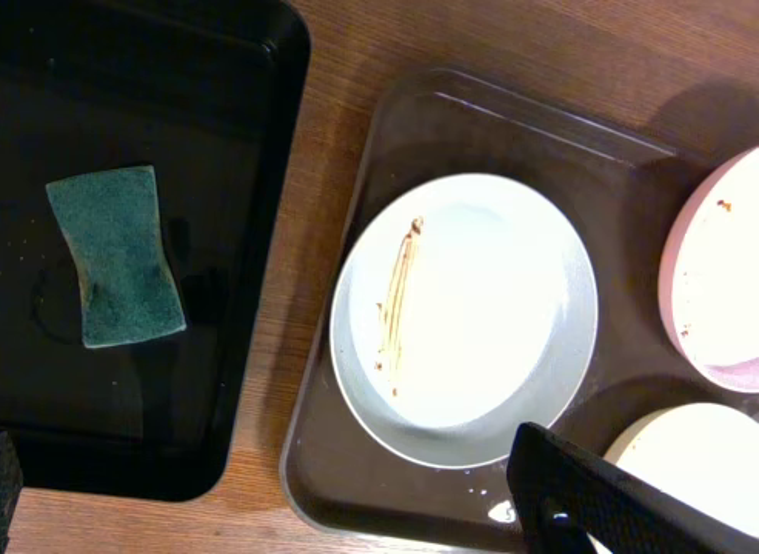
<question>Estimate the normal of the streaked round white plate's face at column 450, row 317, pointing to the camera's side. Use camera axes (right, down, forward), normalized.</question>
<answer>[0.40, 0.09, -0.91]</answer>
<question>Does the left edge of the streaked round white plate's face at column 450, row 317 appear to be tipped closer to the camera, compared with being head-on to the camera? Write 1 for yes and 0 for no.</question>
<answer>1</answer>
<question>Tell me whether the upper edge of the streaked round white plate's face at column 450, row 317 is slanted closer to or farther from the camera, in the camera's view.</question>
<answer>Closer to the camera.</answer>
